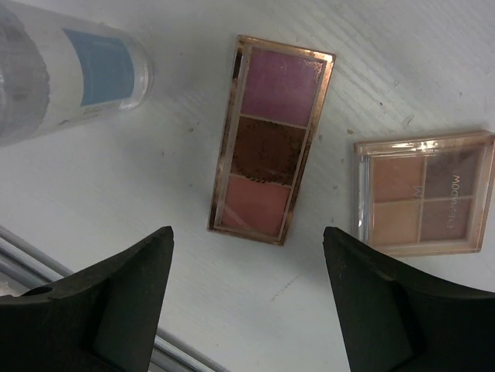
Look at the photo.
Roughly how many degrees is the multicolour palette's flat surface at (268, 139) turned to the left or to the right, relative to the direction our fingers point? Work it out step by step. Normal (right, down, forward): x=-0.06, y=0.35, z=-0.94
Fingers: x=0.00, y=-0.74, z=0.67
Result: to the left by 4°
